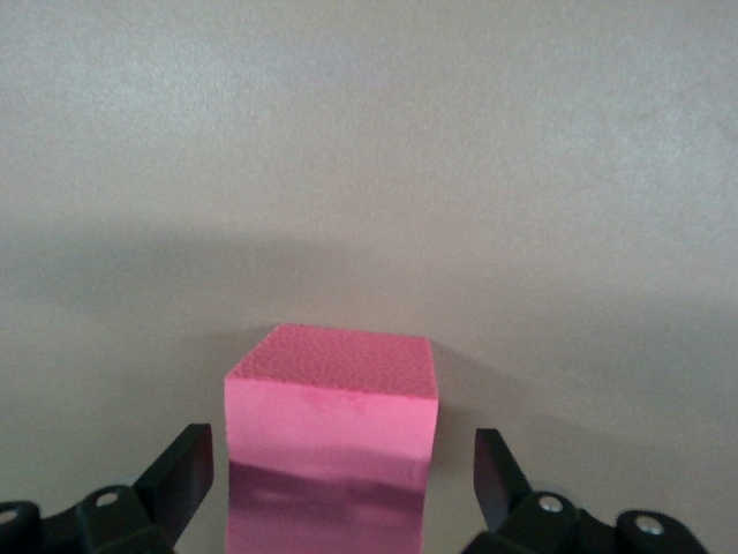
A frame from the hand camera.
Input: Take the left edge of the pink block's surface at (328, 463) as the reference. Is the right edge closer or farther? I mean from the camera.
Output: Closer.
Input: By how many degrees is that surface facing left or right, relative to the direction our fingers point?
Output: 5° left.
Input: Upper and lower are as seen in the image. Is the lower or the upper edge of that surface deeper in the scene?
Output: Lower.
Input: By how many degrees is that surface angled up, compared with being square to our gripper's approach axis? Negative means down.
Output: -4
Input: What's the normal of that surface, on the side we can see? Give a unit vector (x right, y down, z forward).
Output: x=-0.09, y=0.16, z=-0.98
